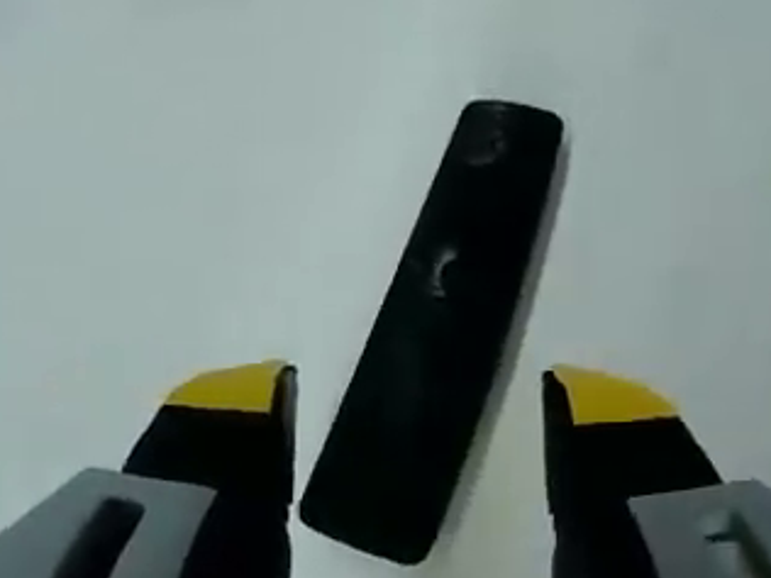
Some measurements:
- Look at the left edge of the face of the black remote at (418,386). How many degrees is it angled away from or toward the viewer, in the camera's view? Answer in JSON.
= {"direction": "away", "degrees": 8}
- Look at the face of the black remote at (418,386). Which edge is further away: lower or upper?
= The upper edge
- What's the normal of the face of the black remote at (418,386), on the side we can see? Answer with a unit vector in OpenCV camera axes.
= [-0.19, -0.35, -0.92]
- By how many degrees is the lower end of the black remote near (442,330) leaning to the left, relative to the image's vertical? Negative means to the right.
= 19
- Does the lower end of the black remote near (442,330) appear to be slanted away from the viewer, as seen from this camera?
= No
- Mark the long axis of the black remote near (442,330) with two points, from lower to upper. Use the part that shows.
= (358,549) and (514,102)
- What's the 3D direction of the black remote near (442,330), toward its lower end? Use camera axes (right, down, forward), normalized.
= [-0.35, 0.90, -0.26]
